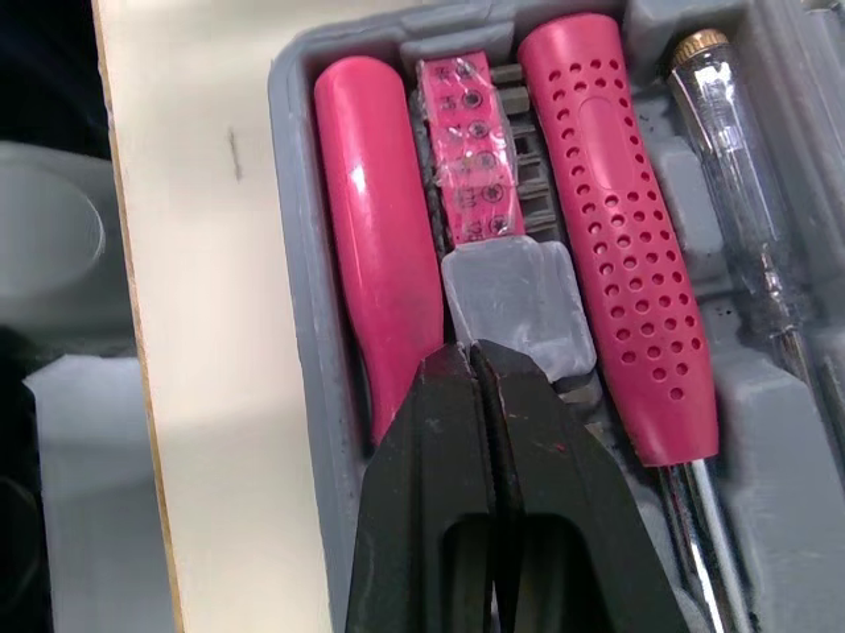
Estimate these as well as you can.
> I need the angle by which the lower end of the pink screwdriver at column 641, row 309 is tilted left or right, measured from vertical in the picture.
Right by 15°
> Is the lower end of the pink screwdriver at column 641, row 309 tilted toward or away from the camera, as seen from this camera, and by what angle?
Toward by 6°
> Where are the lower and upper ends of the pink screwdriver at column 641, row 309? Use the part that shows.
column 727, row 632 and column 559, row 17
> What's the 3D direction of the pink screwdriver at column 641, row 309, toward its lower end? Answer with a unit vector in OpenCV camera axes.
x=0.20, y=0.97, z=-0.16
